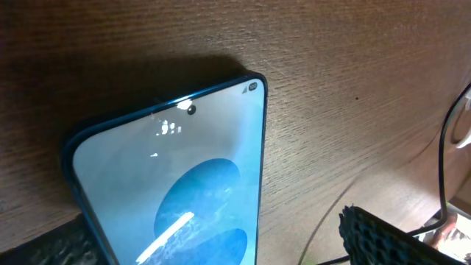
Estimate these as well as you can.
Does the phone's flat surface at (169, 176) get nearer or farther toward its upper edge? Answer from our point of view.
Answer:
nearer
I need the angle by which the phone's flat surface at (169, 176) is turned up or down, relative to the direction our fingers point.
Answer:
1 degree down
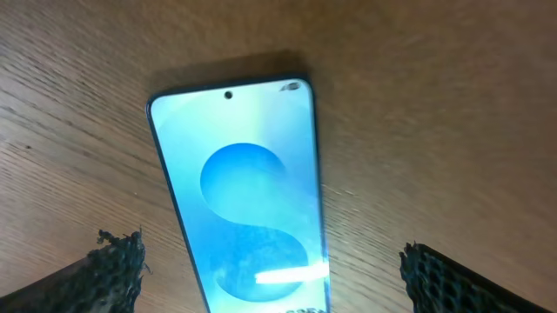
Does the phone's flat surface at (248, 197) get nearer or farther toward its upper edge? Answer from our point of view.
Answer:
nearer
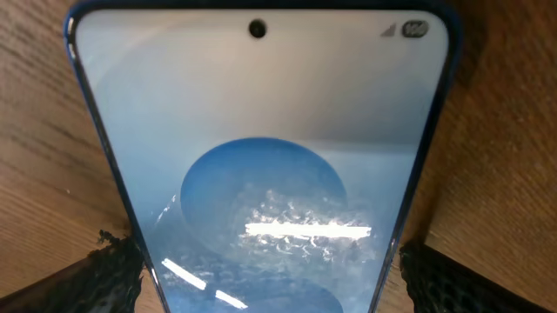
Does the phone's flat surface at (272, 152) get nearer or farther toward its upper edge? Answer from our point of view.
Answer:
nearer
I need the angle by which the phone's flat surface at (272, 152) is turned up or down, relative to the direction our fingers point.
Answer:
5 degrees down
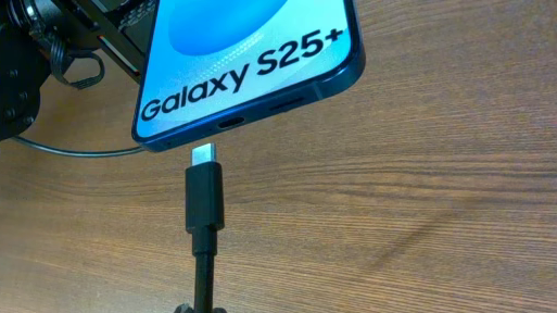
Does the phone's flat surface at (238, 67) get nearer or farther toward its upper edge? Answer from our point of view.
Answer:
farther
